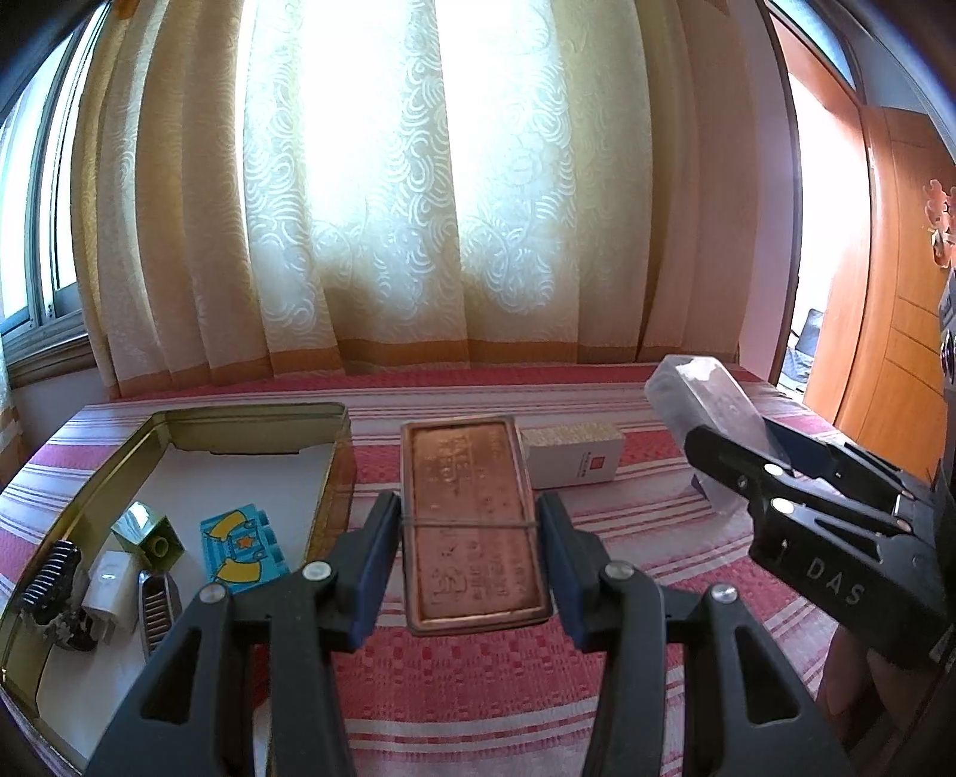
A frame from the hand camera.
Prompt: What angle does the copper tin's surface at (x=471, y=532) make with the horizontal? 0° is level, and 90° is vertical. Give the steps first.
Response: Normal (right, down, forward): (0.02, -0.67, -0.74)
Up: (0.06, -0.91, -0.42)
Result: 24 deg

